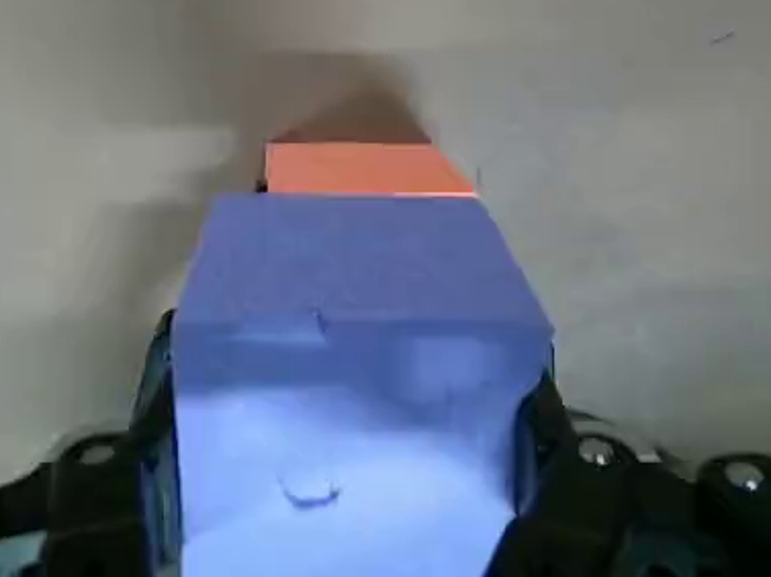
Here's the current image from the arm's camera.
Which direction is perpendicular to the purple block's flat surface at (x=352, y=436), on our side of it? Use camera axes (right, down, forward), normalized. x=0.08, y=0.41, z=-0.91
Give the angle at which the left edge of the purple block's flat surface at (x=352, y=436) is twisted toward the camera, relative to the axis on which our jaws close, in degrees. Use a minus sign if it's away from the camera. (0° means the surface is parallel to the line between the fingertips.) 7
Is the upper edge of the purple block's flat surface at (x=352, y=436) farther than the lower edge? no
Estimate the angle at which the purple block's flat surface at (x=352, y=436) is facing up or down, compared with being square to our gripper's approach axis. down by 4°
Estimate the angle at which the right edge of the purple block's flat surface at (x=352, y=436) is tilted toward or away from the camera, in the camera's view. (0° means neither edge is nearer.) away from the camera by 3°
